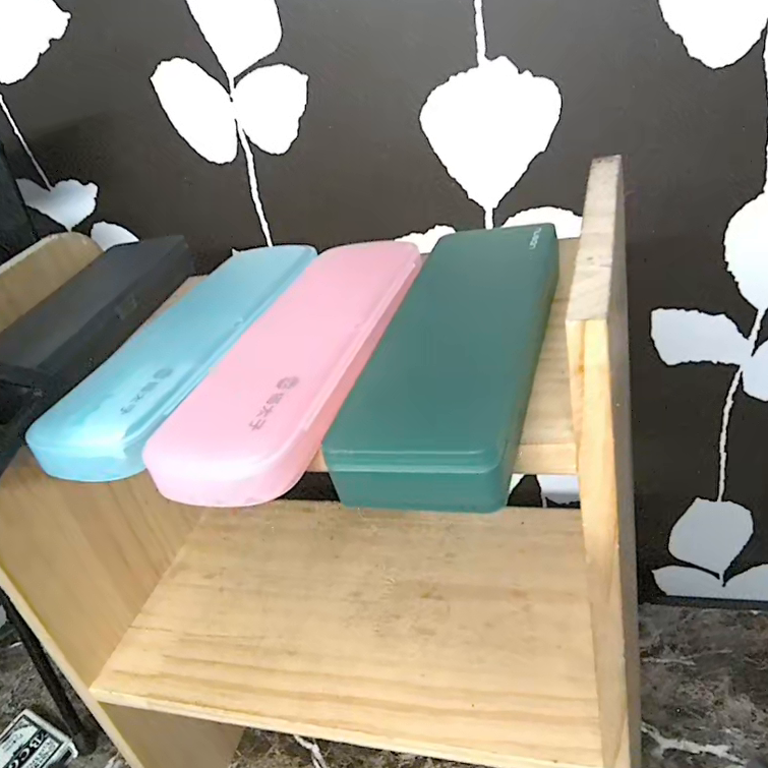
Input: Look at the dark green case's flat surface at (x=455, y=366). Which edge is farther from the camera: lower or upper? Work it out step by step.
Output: Normal (right, down, forward): [-0.20, -0.83, -0.51]
Result: Upper.
